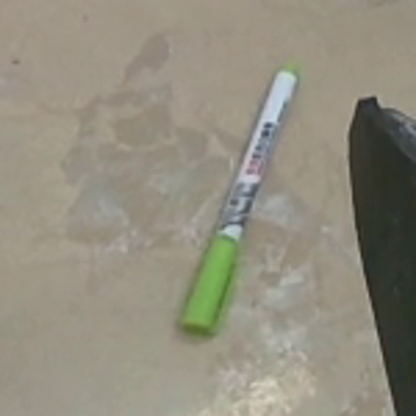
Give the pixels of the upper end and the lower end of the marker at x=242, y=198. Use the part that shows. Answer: x=288, y=66 and x=195, y=334
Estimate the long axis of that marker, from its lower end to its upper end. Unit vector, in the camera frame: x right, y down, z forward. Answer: [0.30, -0.77, 0.57]
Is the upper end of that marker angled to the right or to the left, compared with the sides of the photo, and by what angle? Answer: 19° to the right.
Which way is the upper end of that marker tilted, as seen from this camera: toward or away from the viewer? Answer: Away from the viewer.
